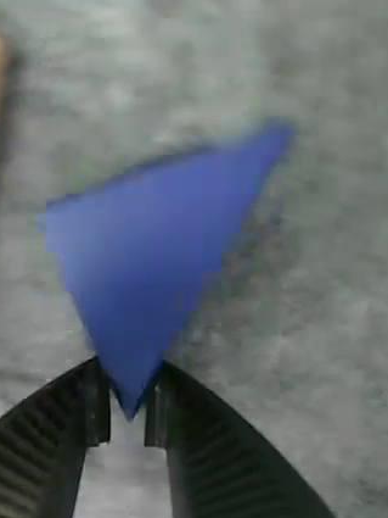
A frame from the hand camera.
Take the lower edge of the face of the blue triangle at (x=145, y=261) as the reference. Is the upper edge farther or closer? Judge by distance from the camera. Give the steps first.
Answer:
Normal (right, down, forward): (0.06, 0.26, -0.96)
Result: Closer.
